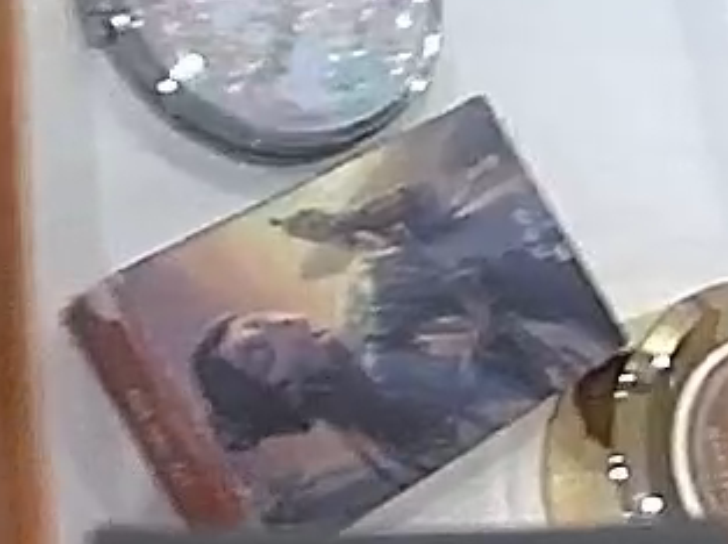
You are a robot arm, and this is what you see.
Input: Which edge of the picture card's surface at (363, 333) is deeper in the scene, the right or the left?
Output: Right
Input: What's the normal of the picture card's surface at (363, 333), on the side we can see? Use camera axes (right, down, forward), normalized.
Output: (0.41, -0.27, -0.87)
